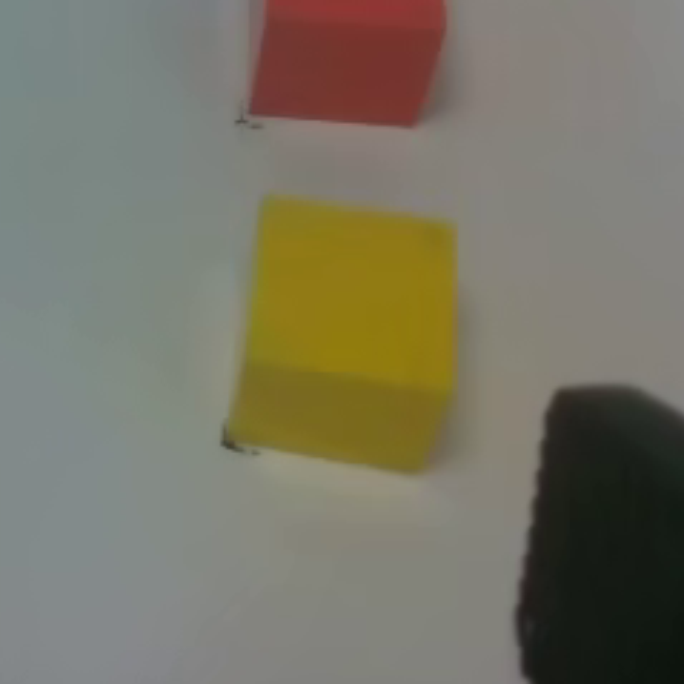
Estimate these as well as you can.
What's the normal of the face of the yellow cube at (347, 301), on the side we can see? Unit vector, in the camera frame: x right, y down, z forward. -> [0.15, -0.50, -0.85]
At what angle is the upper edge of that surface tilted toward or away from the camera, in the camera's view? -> Away by 31 deg.
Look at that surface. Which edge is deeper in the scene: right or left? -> Right.
